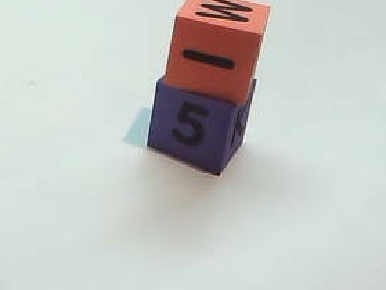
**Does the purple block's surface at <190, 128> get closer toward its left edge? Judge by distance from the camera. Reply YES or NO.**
NO

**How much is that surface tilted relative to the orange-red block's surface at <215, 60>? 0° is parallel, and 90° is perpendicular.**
4°

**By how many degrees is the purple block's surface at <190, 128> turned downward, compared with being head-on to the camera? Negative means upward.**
28

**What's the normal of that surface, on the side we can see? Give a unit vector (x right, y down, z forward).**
[-0.32, 0.47, -0.82]

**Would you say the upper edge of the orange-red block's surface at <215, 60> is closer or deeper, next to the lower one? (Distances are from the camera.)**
closer

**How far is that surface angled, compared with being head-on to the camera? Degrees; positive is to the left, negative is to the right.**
14

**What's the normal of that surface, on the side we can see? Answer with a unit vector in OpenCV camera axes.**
[-0.27, 0.50, -0.82]

